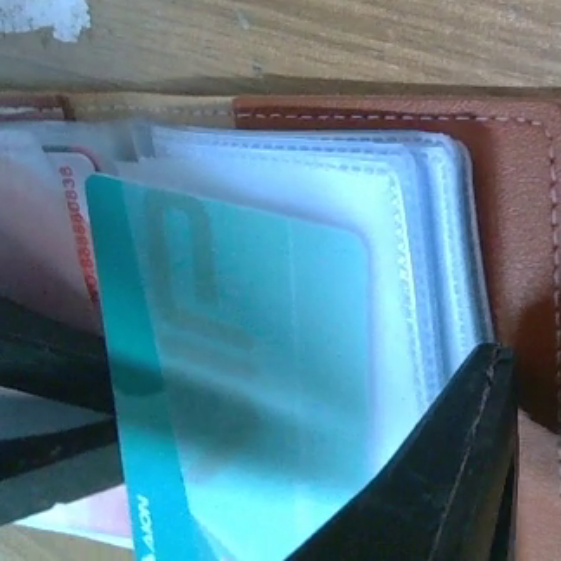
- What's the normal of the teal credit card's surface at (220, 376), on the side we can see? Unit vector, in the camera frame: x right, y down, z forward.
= x=-0.65, y=0.37, z=-0.66
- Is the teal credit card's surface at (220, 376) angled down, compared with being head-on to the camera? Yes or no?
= yes
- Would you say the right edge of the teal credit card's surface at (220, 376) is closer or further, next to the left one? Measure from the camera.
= closer
